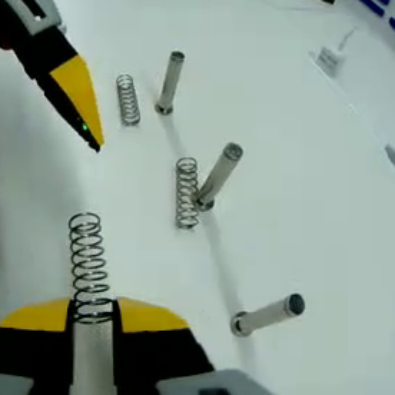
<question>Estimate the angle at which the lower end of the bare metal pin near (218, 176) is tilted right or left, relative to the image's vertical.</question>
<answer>Left by 32°</answer>
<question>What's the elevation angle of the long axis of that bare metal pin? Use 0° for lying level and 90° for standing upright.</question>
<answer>89°</answer>
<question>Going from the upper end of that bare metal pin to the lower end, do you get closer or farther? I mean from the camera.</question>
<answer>Farther</answer>
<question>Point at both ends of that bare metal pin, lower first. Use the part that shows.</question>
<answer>(198, 208) and (237, 144)</answer>
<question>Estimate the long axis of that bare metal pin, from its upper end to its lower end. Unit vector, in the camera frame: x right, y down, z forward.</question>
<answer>x=-0.31, y=0.51, z=0.80</answer>
